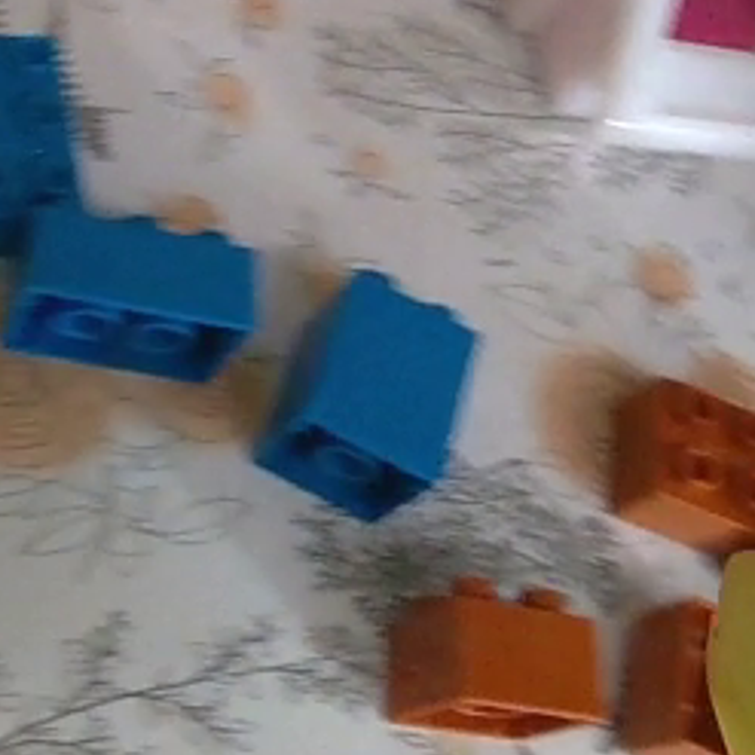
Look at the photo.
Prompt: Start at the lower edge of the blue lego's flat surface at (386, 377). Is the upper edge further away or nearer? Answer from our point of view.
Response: further away

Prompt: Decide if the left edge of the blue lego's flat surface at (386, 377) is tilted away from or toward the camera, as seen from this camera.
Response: toward

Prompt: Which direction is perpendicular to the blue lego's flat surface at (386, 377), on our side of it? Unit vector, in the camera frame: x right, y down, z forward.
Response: [0.43, -0.38, -0.82]

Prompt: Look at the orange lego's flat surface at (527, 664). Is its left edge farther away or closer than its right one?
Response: closer

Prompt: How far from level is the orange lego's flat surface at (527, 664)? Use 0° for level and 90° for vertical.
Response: 1°

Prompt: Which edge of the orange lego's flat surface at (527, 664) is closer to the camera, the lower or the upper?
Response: lower

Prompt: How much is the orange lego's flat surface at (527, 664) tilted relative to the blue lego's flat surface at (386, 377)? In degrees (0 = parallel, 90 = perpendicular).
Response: 1°

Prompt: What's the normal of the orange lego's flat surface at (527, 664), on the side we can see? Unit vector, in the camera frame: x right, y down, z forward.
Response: [0.43, -0.36, -0.83]

